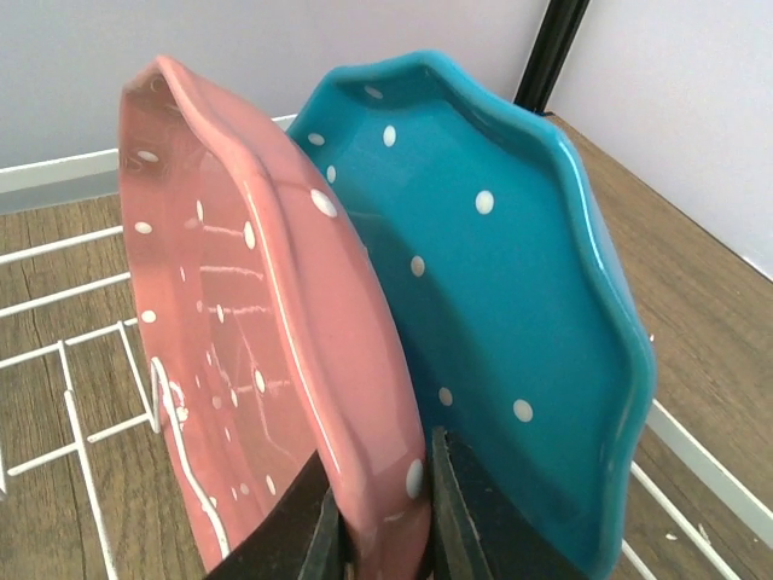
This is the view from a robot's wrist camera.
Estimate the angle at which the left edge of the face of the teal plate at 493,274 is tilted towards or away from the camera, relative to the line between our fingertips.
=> 54 degrees away from the camera
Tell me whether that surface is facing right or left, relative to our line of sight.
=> left
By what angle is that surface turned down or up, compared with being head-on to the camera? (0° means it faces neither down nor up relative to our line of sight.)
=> 9 degrees down
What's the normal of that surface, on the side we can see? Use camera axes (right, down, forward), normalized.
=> (-0.81, 0.14, -0.57)
